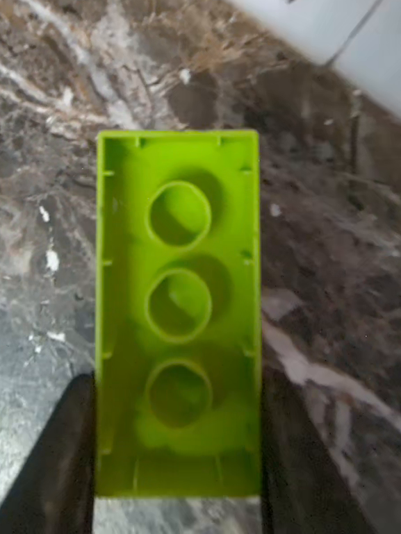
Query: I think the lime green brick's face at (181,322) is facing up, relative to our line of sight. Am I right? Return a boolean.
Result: false
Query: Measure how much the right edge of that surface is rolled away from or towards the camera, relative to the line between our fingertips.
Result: 1° towards
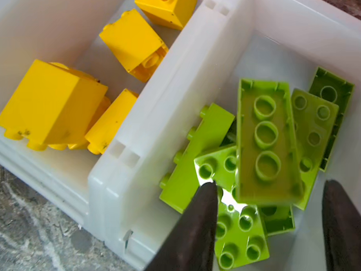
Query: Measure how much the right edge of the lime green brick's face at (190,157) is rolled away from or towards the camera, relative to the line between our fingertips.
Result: 1° towards
